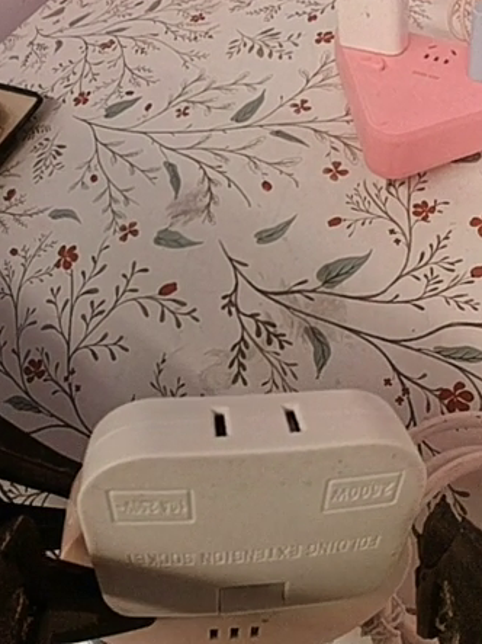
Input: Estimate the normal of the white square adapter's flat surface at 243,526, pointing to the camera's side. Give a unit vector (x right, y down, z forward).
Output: (0.08, 0.43, -0.90)
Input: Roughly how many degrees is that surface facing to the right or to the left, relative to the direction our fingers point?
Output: 3 degrees right
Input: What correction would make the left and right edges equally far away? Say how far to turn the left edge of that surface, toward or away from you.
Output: turn it 7 degrees away from me
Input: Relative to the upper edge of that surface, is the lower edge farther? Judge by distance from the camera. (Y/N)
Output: Y
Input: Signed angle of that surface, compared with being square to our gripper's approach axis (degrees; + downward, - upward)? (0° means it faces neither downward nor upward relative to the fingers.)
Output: -3
